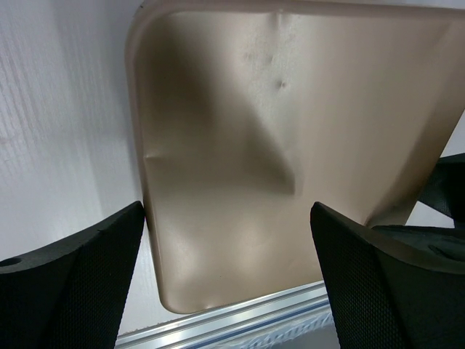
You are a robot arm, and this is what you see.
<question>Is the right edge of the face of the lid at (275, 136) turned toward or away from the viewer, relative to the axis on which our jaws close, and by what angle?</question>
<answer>away by 17°</answer>
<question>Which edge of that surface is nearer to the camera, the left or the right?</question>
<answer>left</answer>
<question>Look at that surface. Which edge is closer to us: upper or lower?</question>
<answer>upper</answer>
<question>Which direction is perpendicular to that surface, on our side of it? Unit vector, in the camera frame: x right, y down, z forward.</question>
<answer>(0.30, 0.53, -0.80)</answer>
